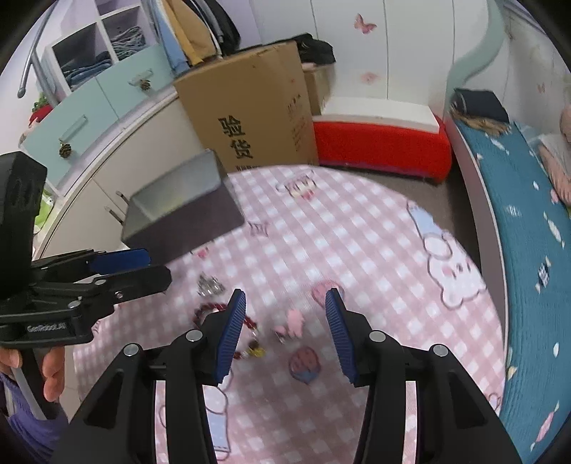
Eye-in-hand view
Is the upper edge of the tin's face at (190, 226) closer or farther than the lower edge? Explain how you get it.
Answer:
Normal (right, down, forward): (0.37, 0.69, -0.62)
Result: closer
